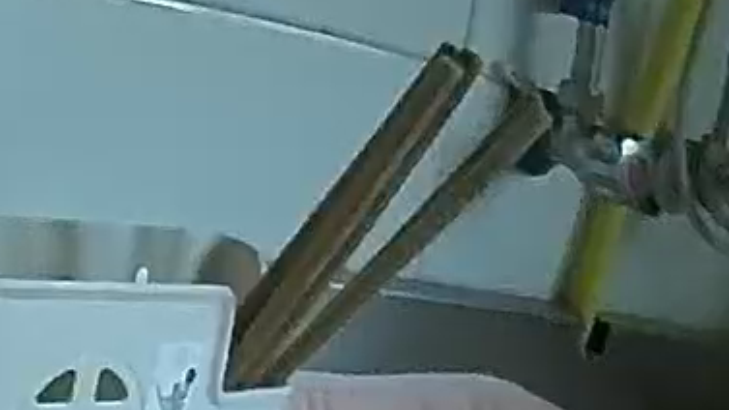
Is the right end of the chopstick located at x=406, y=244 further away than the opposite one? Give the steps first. Ends: right x=546, y=102; left x=260, y=386
Axis, left to right (right, down, forward): (0.70, -0.70, -0.17)
Result: No.
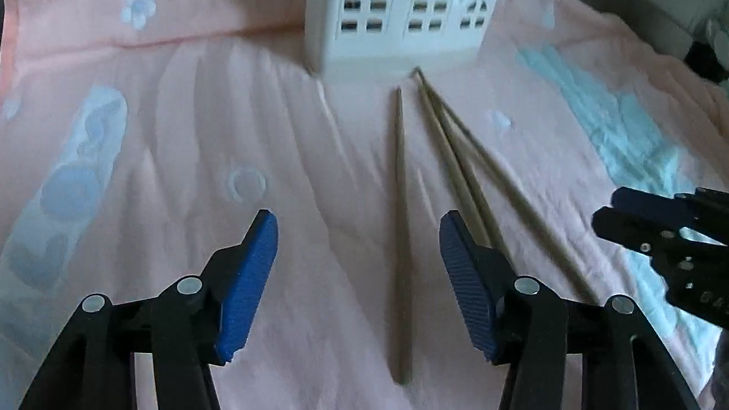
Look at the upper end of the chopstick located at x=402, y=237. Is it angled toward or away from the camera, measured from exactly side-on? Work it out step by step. Ends: upper x=397, y=87; lower x=402, y=384
Axis, lower to upper (right, down, forward): (0.05, -0.82, 0.57)
Result: Away.
